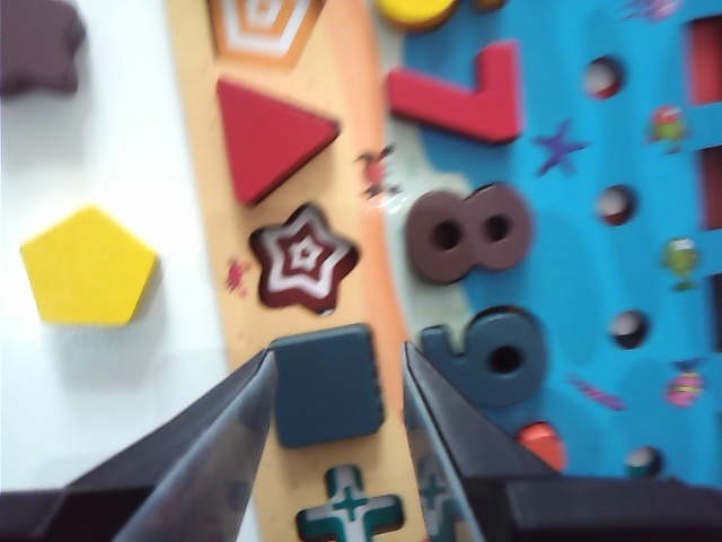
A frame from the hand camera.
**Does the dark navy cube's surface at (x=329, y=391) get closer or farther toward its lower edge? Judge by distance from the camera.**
farther

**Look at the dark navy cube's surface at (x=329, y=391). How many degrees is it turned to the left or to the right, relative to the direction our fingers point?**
right by 1 degree

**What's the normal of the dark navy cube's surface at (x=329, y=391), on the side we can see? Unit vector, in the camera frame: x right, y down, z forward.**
[0.04, 0.08, -1.00]

